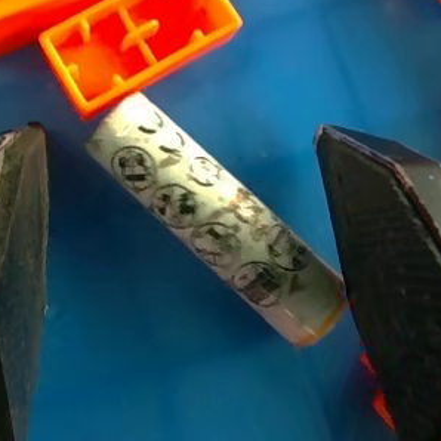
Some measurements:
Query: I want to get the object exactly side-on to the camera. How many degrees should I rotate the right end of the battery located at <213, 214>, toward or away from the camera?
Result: turn it 11° toward the camera
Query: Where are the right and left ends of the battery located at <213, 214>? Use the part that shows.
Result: <334, 325> and <106, 116>
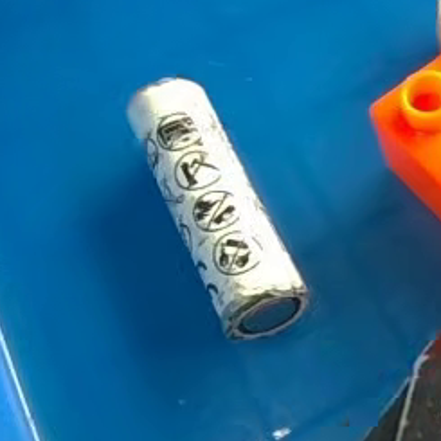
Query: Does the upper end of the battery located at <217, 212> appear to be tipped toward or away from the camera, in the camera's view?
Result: away from the camera
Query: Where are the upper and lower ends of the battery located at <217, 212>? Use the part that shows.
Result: <158, 82> and <272, 334>
